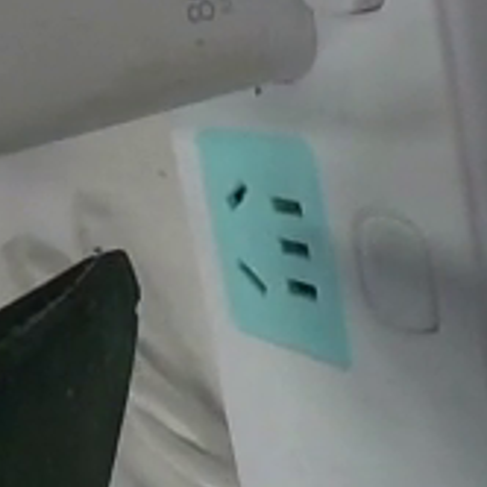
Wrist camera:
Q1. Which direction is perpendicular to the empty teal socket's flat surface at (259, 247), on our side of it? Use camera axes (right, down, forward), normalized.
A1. (-0.83, 0.28, -0.47)

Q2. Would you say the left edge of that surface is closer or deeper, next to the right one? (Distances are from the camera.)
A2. deeper

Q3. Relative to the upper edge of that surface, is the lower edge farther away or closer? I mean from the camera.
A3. farther away

